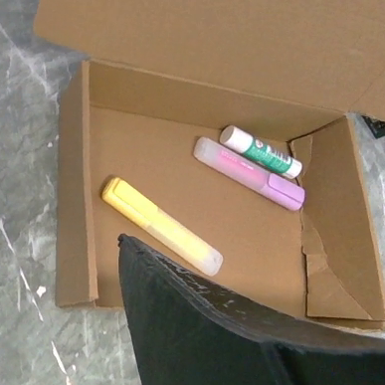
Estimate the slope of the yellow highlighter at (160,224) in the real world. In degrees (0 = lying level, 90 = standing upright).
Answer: 2°
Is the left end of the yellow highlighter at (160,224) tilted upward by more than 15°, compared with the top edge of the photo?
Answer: yes
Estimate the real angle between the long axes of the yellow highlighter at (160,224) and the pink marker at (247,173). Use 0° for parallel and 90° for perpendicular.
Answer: 10°
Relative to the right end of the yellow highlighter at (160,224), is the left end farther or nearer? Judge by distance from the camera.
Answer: nearer
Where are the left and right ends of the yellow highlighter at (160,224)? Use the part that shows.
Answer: (106,184) and (219,269)
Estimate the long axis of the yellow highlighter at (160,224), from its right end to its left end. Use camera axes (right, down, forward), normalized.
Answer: x=-0.72, y=-0.59, z=-0.35
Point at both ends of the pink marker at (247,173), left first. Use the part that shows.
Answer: (195,145) and (303,203)
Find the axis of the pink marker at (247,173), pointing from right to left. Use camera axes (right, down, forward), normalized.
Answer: x=-0.79, y=-0.44, z=-0.42
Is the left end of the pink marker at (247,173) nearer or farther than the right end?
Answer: nearer
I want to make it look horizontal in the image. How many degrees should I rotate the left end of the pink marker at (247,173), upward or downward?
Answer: turn it downward by 28°
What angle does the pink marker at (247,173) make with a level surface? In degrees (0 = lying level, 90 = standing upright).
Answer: 4°
